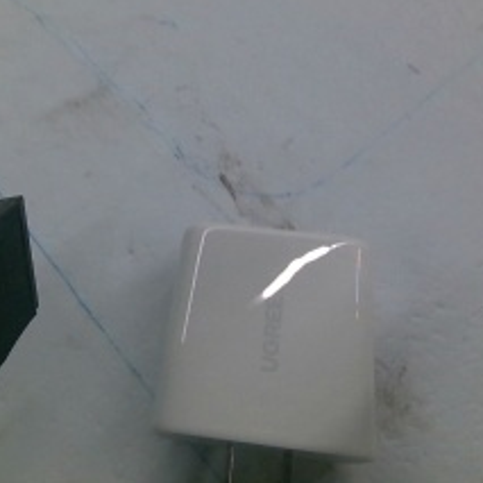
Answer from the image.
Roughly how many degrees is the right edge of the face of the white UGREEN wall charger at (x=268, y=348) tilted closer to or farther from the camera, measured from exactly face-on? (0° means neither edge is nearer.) 6 deg farther from the camera
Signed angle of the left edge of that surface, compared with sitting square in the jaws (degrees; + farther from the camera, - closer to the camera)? 0
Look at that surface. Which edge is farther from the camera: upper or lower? the upper edge
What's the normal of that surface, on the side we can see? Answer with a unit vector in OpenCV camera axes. [0.05, -0.41, -0.91]
